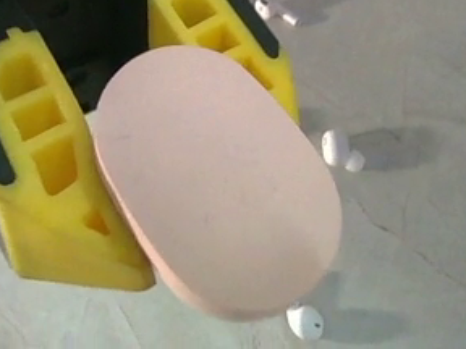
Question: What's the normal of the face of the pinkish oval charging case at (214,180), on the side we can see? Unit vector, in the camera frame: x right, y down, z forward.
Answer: [0.17, -0.27, -0.95]

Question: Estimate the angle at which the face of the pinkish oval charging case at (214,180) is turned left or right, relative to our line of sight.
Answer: Right by 9°

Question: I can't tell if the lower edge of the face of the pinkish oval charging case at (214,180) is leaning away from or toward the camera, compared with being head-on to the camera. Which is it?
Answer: Toward

